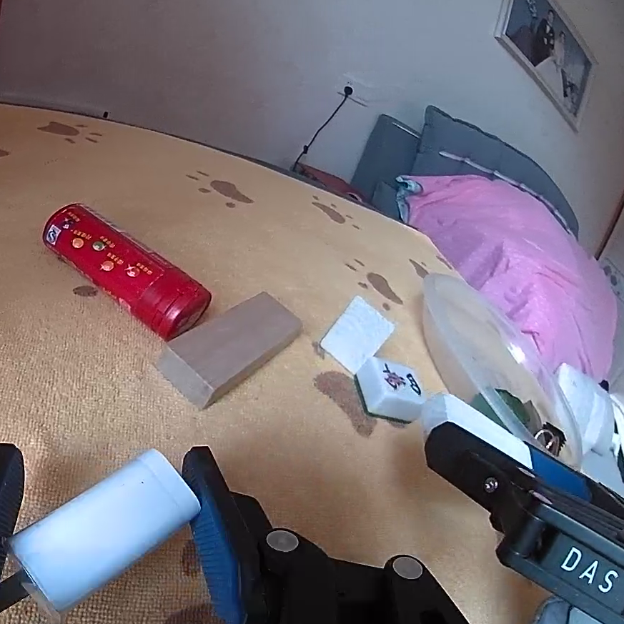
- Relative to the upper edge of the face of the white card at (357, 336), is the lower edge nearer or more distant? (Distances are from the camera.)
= More distant.
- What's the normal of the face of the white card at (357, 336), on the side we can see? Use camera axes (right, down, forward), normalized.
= x=-0.35, y=0.35, z=-0.87
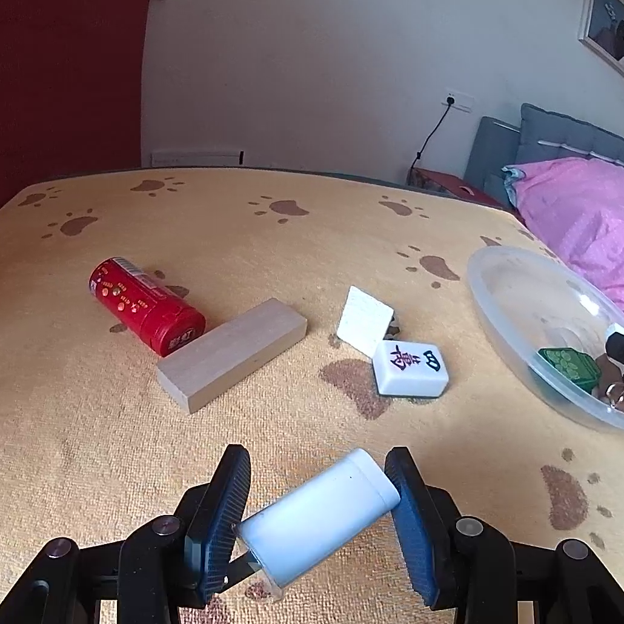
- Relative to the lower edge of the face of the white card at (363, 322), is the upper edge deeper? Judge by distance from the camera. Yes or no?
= No.
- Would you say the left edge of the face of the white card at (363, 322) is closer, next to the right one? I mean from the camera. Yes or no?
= No.
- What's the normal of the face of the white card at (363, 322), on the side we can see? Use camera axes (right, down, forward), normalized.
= x=-0.60, y=0.45, z=-0.66
